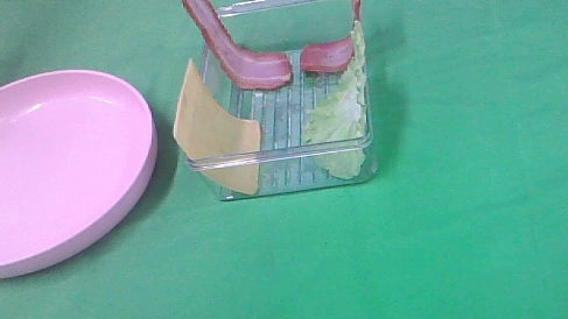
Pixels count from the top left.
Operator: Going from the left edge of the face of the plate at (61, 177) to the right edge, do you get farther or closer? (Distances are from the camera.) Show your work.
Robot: Normal (right, down, forward): [-0.24, -0.68, -0.69]
Result: Closer.
